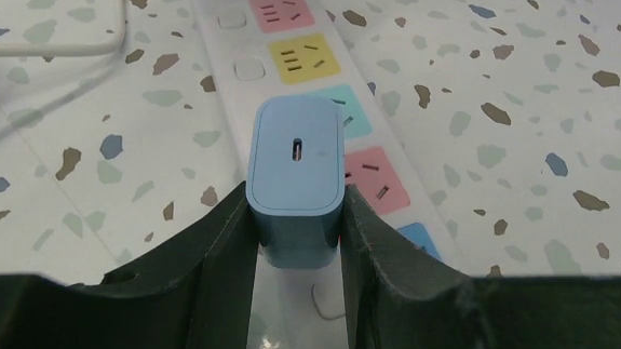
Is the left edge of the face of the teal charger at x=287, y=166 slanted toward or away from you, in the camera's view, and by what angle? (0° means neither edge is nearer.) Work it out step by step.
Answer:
Normal (right, down, forward): x=0.00, y=-0.49, z=-0.87
Result: 3 degrees away
